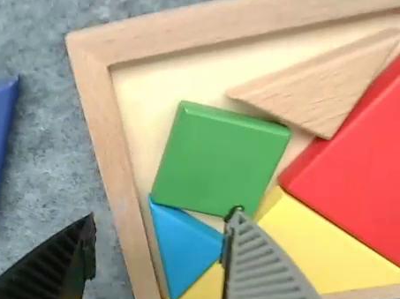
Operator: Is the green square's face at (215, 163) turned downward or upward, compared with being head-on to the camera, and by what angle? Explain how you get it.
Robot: Normal (right, down, forward): x=0.13, y=0.42, z=-0.90
Result: 27° downward
